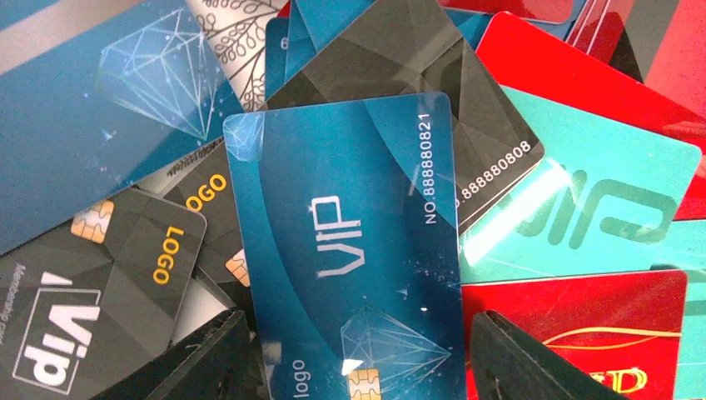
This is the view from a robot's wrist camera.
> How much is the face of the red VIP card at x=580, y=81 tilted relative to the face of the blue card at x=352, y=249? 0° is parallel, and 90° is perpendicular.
5°
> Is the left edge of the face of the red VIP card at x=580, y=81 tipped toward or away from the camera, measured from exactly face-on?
toward the camera
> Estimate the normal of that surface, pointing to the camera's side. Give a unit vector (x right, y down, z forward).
[0.09, 0.14, -0.99]
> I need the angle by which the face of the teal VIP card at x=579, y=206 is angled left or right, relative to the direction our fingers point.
right by 3°
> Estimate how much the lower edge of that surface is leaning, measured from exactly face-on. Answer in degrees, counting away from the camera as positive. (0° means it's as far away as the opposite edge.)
14
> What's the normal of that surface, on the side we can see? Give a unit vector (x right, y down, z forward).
[0.04, 0.19, -0.98]
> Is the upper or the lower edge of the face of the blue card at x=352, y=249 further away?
the lower edge
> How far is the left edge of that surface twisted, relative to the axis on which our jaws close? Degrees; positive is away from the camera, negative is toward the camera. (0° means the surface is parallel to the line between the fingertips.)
-1
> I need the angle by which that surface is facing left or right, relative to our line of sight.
0°
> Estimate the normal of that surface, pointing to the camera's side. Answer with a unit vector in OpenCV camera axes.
[0.00, 0.17, -0.98]
